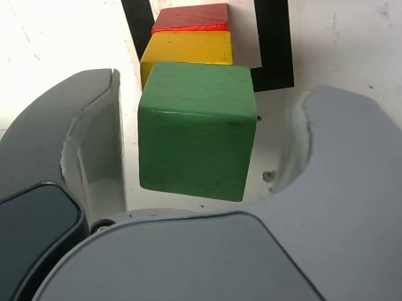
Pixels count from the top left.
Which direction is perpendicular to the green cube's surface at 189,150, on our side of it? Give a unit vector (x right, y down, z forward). [-0.06, 0.49, -0.87]
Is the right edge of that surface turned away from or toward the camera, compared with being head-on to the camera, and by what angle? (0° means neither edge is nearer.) toward by 6°
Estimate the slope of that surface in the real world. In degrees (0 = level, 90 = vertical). 9°
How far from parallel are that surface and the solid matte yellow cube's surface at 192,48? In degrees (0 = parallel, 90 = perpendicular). 79°
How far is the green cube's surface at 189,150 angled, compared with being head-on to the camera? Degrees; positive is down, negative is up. 30
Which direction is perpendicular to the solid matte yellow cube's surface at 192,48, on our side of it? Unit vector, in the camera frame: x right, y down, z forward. [0.01, -0.76, -0.65]
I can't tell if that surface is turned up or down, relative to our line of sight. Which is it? up
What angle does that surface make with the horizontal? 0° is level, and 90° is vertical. 88°
